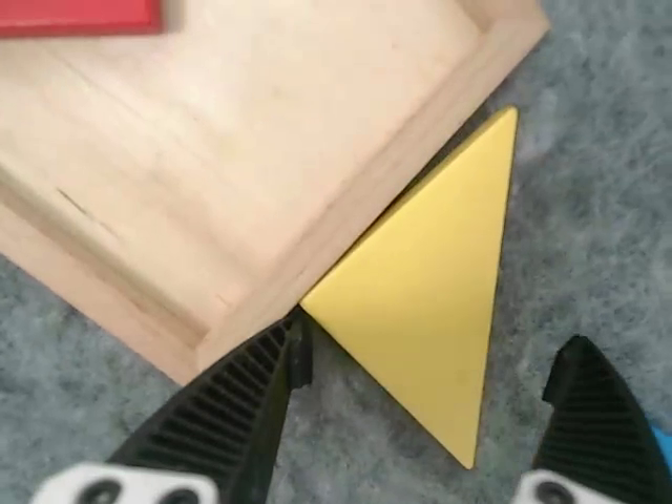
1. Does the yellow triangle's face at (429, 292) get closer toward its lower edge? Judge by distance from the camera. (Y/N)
N
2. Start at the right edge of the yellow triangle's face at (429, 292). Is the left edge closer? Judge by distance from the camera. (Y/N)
Y
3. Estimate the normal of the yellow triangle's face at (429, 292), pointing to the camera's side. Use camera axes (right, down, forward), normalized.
(0.10, 0.15, -0.98)
